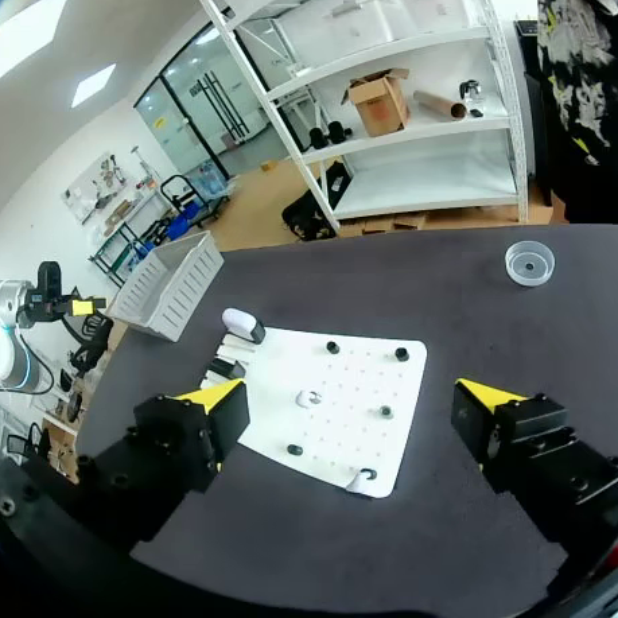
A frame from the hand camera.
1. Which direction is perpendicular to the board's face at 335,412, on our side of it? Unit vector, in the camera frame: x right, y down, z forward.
x=-0.47, y=-0.57, z=-0.67
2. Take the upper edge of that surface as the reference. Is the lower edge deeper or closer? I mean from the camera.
Closer
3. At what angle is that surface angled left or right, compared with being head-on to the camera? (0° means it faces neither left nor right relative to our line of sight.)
26° left
